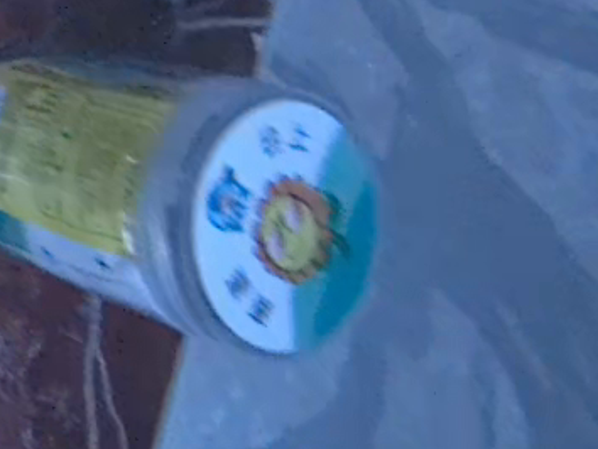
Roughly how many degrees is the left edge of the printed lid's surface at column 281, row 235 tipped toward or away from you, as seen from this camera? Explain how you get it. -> Normal (right, down, forward): [0.82, 0.20, -0.54]
Result: toward by 56°
